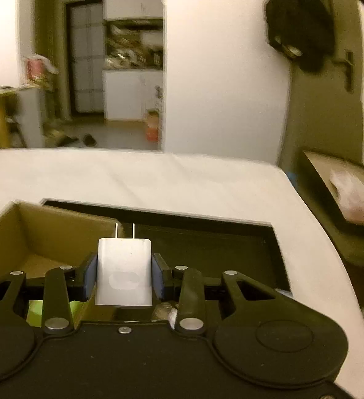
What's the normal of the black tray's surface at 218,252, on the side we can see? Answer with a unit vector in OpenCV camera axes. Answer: [0.11, -0.82, -0.56]
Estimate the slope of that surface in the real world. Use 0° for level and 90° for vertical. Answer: 3 degrees
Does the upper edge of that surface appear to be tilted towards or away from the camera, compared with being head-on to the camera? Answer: Away from the camera
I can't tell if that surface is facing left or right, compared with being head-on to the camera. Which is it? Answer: Right
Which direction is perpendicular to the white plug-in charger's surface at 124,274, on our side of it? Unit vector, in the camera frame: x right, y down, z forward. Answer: [0.20, -0.41, -0.89]
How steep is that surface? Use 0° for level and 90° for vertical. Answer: 34 degrees
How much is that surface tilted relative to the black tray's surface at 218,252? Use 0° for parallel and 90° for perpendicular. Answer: 31 degrees
